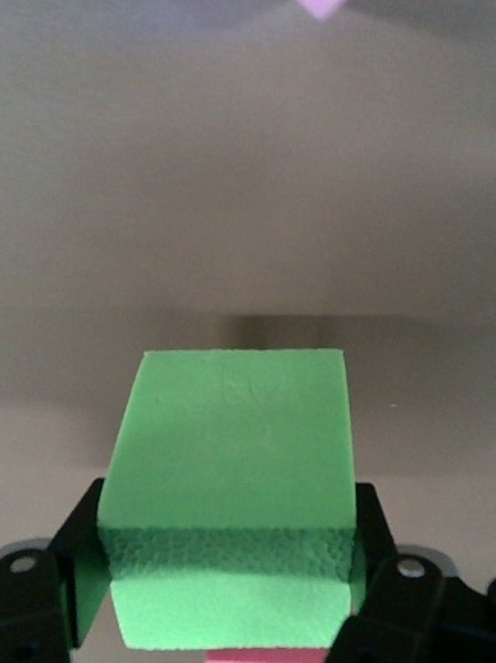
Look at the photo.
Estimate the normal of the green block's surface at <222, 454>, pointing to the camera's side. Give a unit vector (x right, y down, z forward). [-0.04, -0.75, -0.65]
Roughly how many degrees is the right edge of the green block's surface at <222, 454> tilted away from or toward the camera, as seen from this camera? Toward the camera by 5 degrees.
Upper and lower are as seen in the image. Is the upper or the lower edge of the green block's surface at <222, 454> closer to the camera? The lower edge.
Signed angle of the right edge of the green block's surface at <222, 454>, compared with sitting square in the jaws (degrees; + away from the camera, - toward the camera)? 0
